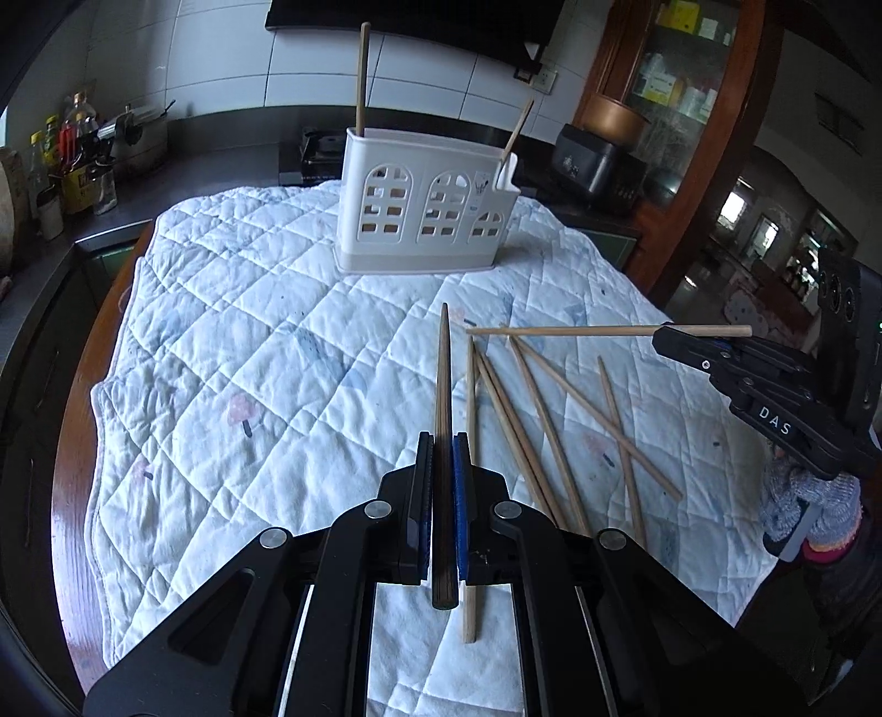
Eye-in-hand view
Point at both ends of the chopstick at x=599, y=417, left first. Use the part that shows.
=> x=513, y=336 and x=680, y=500
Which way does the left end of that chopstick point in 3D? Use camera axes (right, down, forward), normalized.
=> (-0.62, -0.65, 0.45)
